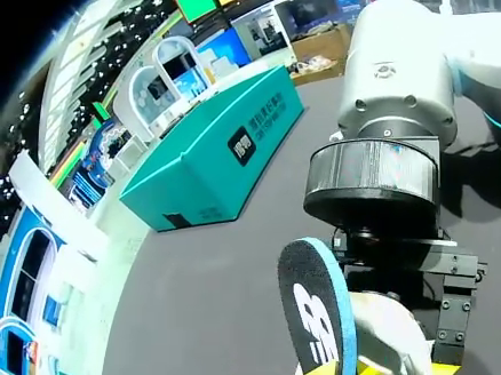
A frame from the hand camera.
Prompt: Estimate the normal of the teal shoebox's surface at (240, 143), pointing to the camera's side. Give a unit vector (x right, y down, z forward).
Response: (0.74, -0.12, -0.66)

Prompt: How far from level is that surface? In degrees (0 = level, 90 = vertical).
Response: 89 degrees

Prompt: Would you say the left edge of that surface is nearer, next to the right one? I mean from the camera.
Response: yes

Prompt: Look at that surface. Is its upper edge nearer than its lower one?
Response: no

